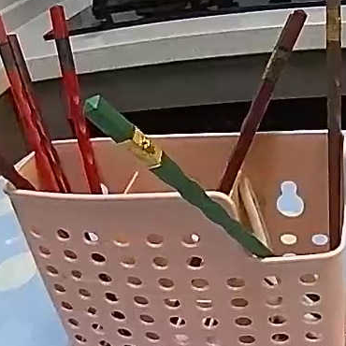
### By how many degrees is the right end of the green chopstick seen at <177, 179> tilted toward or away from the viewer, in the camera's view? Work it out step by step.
Ends: right <270, 259>; left <86, 99>
Axis, left to right (right, down, forward): [0.55, 0.48, 0.68]
Result: 46° away from the viewer

